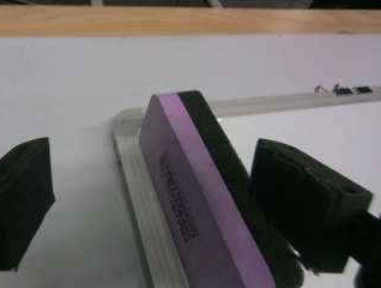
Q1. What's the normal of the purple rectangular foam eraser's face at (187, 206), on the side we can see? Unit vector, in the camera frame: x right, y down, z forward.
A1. x=-0.85, y=0.12, z=-0.51

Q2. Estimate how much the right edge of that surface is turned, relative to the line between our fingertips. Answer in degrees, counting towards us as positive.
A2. 71

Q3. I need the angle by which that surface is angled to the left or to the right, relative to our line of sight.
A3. 62° left

